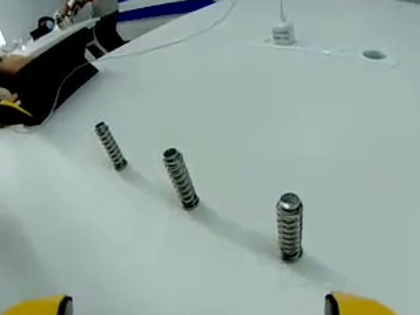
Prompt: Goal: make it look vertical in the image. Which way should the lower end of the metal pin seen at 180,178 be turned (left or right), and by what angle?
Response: turn it 22° left

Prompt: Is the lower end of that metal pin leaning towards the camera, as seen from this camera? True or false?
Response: false

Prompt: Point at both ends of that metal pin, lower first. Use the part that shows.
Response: 192,208 and 169,148

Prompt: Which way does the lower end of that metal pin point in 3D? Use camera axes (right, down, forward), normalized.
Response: x=0.22, y=0.77, z=0.60

